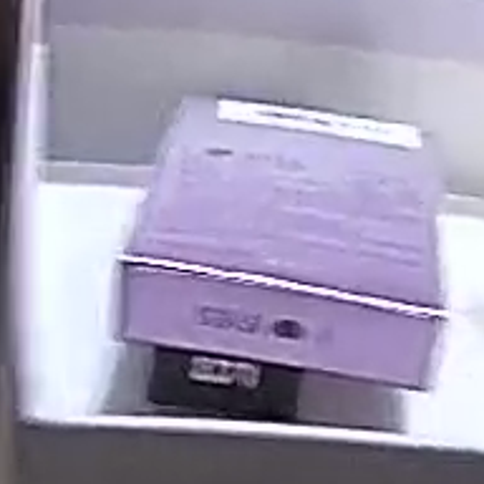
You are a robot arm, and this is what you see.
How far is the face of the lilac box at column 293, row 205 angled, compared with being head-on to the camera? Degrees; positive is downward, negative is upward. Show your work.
Normal (right, down, forward): x=0.13, y=-0.91, z=-0.40
Result: -68
